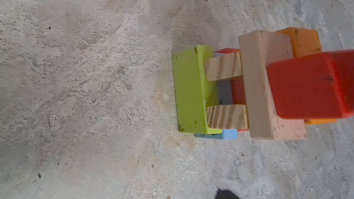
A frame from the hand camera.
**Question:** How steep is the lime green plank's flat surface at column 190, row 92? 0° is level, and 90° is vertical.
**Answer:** 89°

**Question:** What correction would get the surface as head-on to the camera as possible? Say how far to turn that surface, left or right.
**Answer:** Turn it 46° right

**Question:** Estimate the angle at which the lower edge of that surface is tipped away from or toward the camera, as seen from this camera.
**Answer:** 0°

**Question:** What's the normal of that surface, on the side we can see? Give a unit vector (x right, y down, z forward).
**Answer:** x=-0.76, y=0.01, z=-0.66

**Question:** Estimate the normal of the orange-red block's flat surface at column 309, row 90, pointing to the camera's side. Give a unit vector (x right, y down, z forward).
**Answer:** x=-0.74, y=0.14, z=-0.66

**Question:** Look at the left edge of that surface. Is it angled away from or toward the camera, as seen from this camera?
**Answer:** Away

